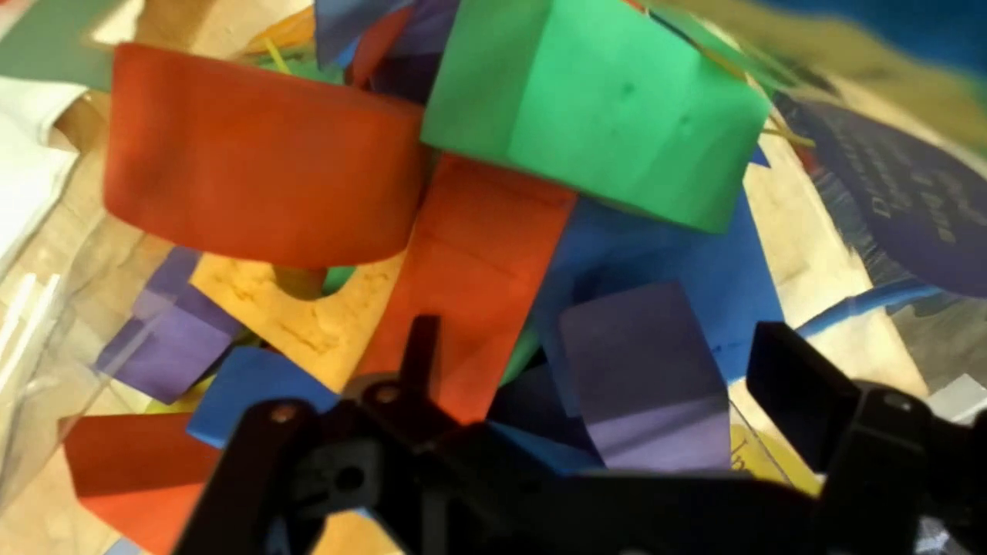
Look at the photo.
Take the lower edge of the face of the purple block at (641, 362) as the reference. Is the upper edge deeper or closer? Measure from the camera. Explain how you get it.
Normal (right, down, forward): x=-0.25, y=-0.54, z=-0.80
Result: Deeper

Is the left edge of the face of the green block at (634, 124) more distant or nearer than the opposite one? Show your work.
Normal (right, down, forward): x=0.50, y=0.31, z=-0.81
Result: Nearer

